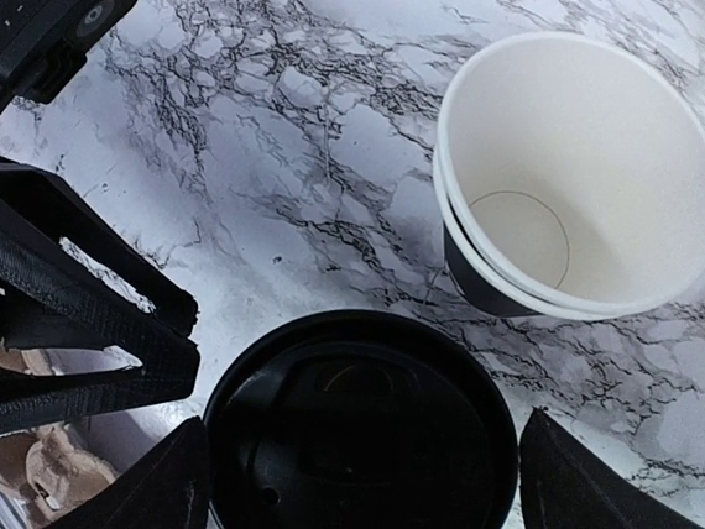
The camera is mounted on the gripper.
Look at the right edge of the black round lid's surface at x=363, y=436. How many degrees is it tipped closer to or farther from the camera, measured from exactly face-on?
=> 4 degrees closer
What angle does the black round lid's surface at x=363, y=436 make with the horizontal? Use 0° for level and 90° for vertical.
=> 4 degrees
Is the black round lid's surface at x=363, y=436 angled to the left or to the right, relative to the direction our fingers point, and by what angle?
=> 6 degrees left
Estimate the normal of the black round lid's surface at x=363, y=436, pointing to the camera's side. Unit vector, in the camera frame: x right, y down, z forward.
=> (-0.10, -0.15, -0.98)
